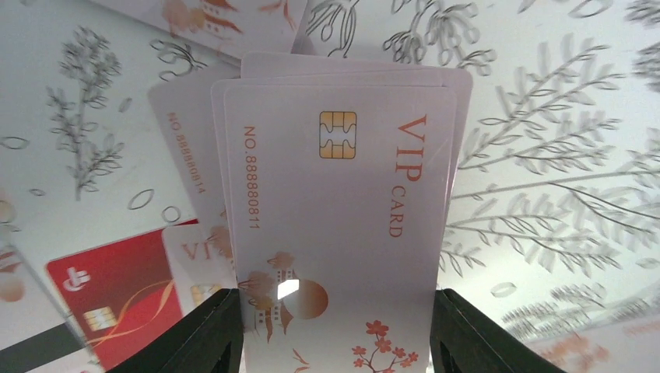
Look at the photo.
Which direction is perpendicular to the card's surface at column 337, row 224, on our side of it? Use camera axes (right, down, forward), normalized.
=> [-0.03, 0.28, -0.96]
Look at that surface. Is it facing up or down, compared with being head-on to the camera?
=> down
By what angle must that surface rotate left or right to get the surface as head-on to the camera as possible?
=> turn it right by 1 deg
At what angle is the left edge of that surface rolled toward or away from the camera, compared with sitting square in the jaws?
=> away from the camera by 1 deg
